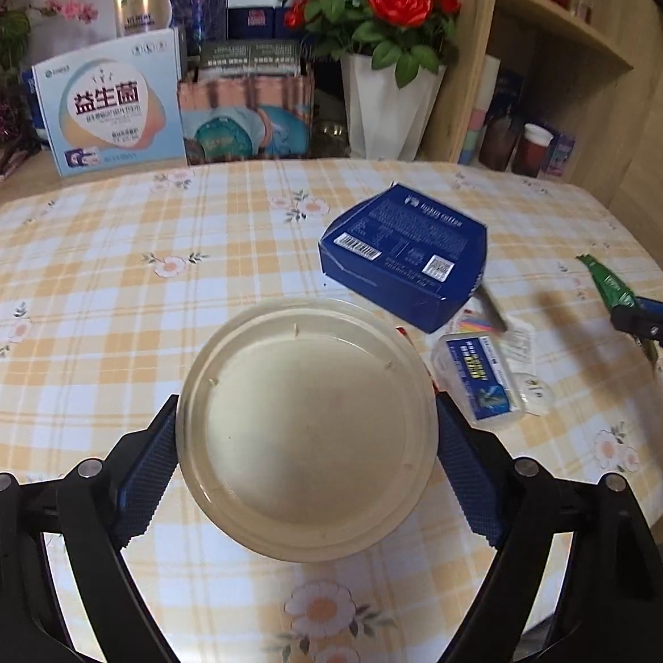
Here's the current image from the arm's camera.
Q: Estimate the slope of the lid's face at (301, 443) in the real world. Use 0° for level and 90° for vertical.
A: 15°
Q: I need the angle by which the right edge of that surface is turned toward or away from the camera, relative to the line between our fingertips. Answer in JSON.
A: {"direction": "away", "degrees": 1}
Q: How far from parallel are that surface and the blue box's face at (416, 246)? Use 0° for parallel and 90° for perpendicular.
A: 14°
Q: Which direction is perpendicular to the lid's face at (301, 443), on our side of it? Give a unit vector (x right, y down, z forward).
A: (0.09, -0.38, -0.92)
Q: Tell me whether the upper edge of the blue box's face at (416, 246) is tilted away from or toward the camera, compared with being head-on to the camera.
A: away
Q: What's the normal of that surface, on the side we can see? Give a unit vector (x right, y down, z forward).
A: (0.12, -0.58, -0.80)
